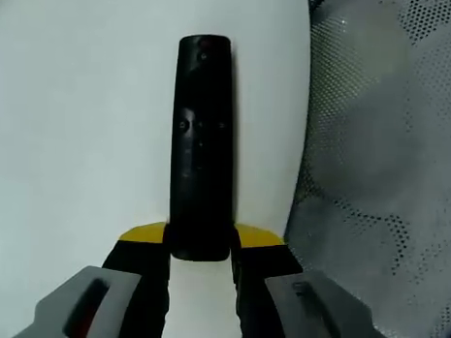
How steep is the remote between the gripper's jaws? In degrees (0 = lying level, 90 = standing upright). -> 4°
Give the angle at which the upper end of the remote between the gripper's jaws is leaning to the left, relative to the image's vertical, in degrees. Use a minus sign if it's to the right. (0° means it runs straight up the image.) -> -2
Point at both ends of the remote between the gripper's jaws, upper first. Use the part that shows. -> 207,35 and 199,261
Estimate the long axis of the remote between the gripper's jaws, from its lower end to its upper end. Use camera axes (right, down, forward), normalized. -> x=0.03, y=-1.00, z=-0.07
